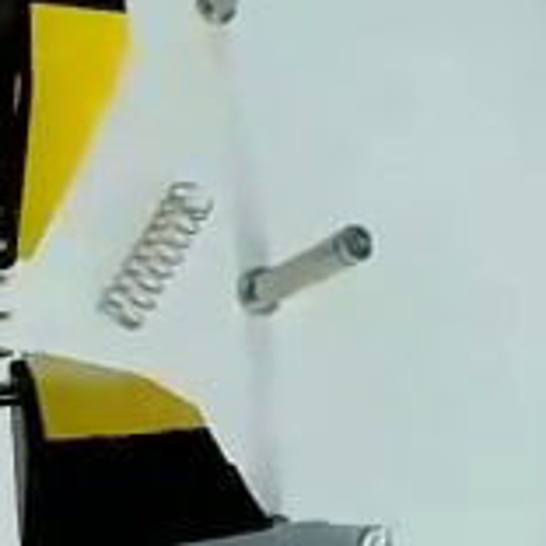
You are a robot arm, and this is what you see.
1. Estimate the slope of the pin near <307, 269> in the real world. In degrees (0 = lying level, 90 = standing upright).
87°
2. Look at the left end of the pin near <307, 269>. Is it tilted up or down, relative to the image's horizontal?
Down
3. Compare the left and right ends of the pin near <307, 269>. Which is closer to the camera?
Right
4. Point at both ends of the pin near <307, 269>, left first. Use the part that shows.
<242, 300> and <370, 236>
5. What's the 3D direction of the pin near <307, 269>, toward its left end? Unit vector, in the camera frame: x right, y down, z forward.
x=-0.52, y=0.25, z=0.82
